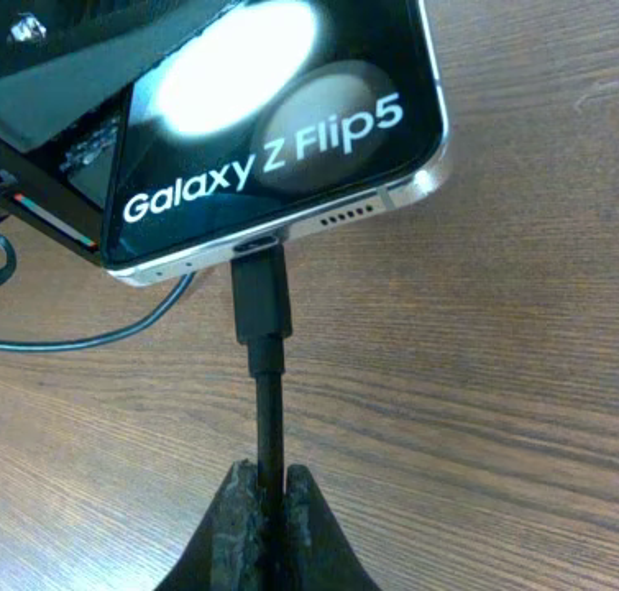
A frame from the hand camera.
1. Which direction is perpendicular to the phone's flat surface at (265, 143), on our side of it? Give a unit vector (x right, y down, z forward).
x=-0.43, y=-0.33, z=-0.84
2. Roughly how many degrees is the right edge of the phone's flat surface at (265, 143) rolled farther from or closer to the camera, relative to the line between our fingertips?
28 degrees closer
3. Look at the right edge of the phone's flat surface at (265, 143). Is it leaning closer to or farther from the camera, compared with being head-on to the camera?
closer
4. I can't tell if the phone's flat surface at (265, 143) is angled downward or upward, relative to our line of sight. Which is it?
up
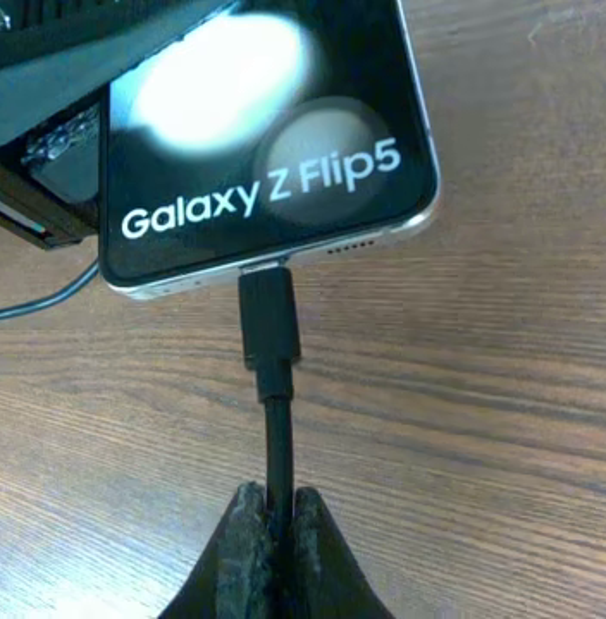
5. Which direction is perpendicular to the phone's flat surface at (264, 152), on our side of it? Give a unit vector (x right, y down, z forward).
x=-0.27, y=-0.21, z=-0.94
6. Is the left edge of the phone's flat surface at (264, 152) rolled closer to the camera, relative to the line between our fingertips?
no
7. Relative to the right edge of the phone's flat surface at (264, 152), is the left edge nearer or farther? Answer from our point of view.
farther
